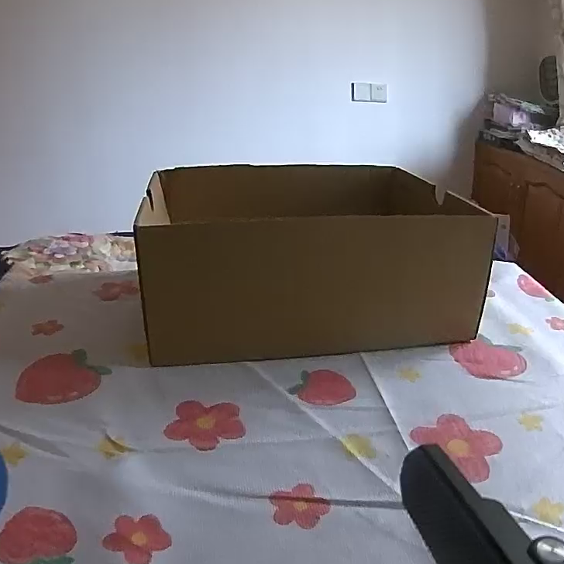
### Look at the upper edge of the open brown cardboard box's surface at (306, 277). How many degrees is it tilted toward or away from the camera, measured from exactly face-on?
Toward the camera by 26°.

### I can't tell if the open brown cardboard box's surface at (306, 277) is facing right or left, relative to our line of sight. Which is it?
Right.

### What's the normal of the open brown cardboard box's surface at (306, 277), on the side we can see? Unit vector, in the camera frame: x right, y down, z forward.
(0.19, 0.43, -0.88)

